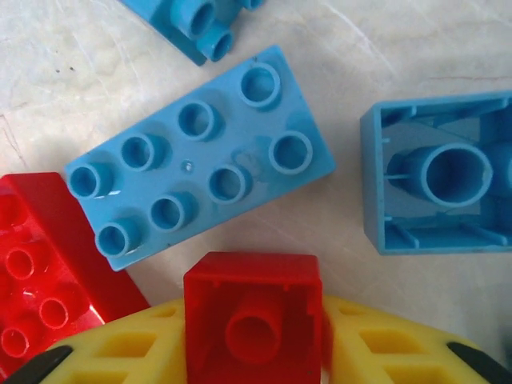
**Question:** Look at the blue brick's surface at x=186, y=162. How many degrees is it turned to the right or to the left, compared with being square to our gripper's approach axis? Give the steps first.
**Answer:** Normal (right, down, forward): x=-0.16, y=0.12, z=-0.98
Fingers: x=-0.01, y=-0.44, z=0.90
Result: 10° to the left.

